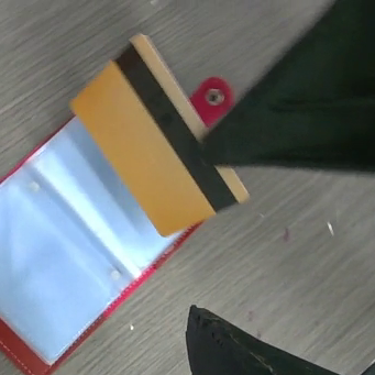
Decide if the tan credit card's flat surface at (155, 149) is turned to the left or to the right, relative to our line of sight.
left
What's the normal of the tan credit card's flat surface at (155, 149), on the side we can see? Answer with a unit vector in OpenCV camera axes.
(-0.37, 0.38, -0.84)
